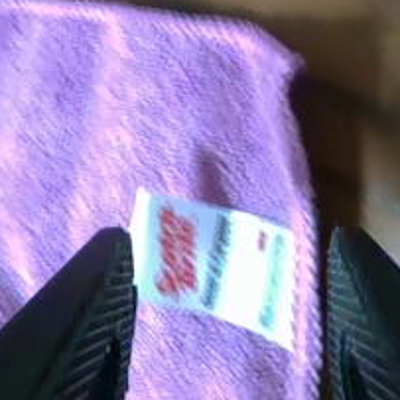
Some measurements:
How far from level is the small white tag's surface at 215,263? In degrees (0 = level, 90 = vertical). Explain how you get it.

Normal (right, down, forward): (-0.60, 0.08, -0.80)
Up: (-0.64, 0.09, -0.76)
Result: 4°

